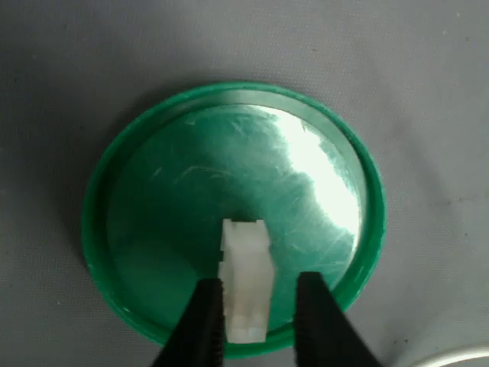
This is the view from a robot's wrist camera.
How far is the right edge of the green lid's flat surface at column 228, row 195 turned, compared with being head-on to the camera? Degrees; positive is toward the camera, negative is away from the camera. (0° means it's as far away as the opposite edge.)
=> -2
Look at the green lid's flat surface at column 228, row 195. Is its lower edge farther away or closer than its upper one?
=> farther away
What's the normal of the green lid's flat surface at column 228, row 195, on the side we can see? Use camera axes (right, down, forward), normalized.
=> x=0.07, y=0.34, z=-0.94
